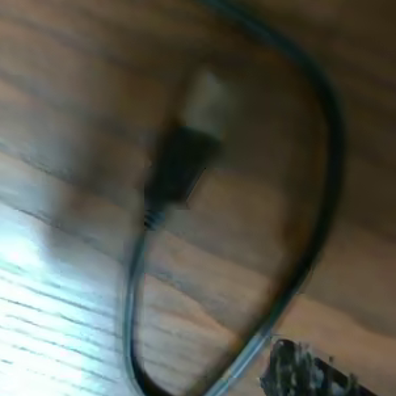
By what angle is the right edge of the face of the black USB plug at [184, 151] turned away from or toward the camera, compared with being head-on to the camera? away by 5 degrees
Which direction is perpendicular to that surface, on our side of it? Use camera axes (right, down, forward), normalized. [0.11, 0.20, -0.97]
